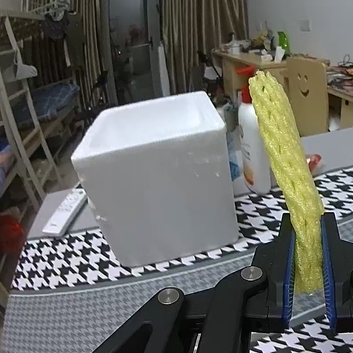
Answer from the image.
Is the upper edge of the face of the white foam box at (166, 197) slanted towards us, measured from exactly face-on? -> yep
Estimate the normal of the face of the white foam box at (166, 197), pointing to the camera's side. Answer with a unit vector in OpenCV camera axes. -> x=0.06, y=0.49, z=-0.87
